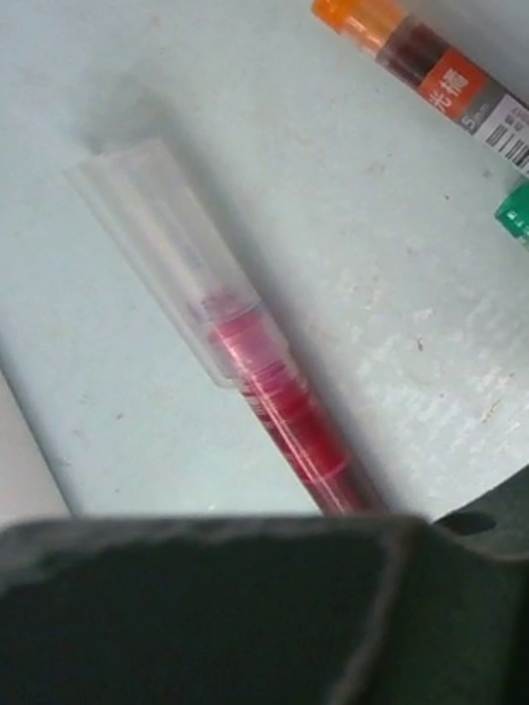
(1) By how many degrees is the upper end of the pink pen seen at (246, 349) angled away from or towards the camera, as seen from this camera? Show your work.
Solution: Ends: upper (108, 153); lower (366, 520)
Axis, lower to upper (right, down, forward): [-0.50, -0.82, -0.27]
Result: Towards by 16°
